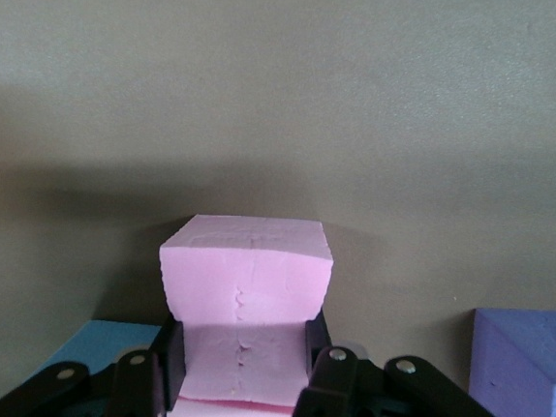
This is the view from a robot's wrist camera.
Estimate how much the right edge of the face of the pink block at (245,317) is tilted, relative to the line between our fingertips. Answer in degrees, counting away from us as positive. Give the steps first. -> Normal (right, down, forward): x=-0.03, y=0.21, z=-0.98
Line between the fingertips: x=1.00, y=-0.01, z=0.02
Result: -3
